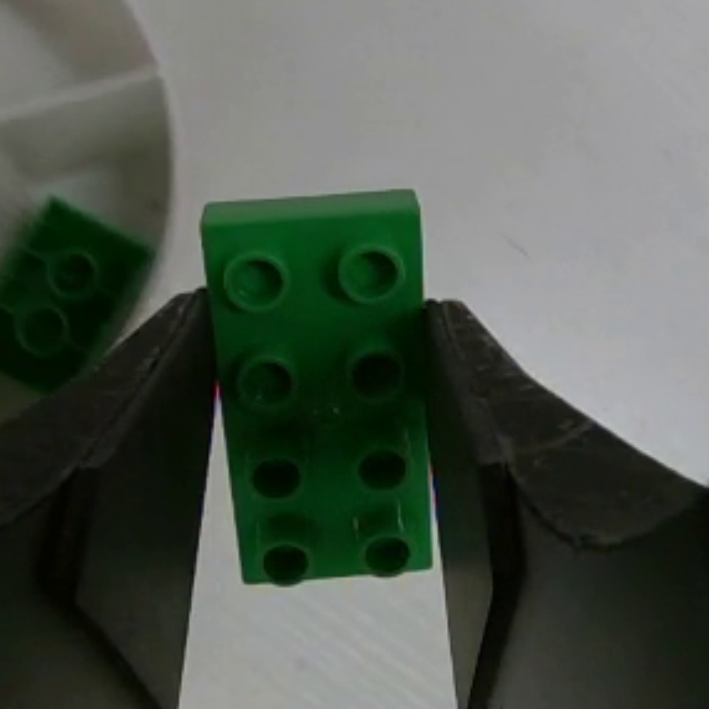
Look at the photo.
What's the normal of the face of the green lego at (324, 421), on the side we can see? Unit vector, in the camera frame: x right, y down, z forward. (0.07, 0.44, -0.90)
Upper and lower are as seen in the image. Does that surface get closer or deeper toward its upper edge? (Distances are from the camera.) closer
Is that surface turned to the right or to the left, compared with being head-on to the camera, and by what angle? 3° right
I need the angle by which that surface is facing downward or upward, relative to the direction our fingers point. 33° up
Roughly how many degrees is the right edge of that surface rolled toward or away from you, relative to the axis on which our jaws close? 4° away
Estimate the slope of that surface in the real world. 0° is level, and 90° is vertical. 28°
